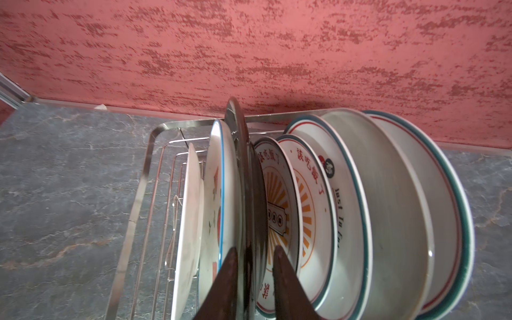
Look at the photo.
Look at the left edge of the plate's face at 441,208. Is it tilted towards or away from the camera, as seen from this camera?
Away
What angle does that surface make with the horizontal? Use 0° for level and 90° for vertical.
76°
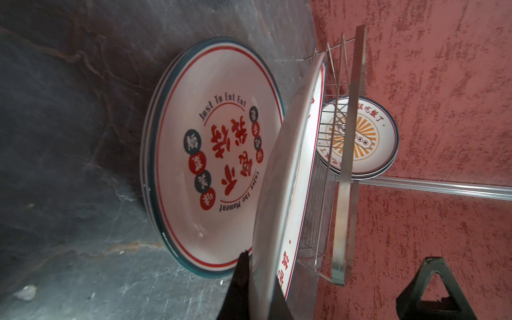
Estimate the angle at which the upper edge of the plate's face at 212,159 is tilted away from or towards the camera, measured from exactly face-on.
Towards by 6°
